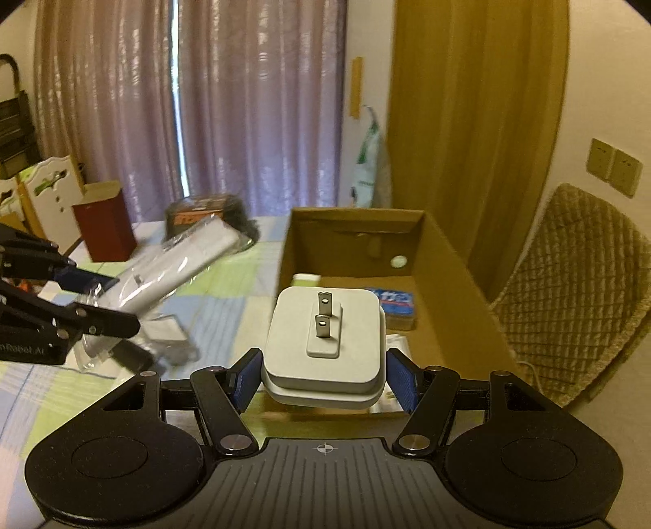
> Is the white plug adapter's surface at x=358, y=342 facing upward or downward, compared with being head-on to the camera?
Up.
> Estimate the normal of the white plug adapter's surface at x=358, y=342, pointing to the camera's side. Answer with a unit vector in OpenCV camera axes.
x=-0.04, y=-0.69, z=-0.72
